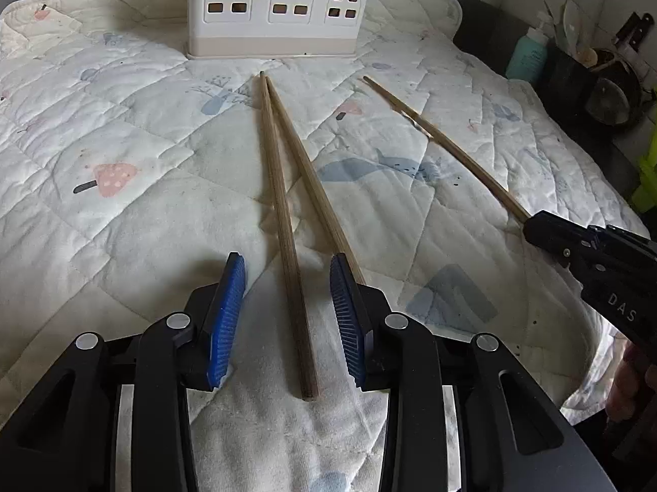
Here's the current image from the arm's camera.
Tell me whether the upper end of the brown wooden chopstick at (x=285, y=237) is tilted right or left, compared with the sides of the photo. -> Left.
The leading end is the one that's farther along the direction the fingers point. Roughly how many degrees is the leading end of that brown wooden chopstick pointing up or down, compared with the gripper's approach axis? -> 31 degrees up.
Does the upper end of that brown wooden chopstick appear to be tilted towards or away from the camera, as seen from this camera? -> Away.
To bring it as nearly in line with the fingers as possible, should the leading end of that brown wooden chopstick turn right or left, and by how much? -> Turn it 8 degrees right.
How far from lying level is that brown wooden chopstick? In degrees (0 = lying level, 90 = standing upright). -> 1 degree.
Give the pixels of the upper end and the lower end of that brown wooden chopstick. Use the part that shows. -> (x=261, y=73) and (x=312, y=399)
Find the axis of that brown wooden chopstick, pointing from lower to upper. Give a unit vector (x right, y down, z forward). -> [-0.21, -0.84, 0.51]
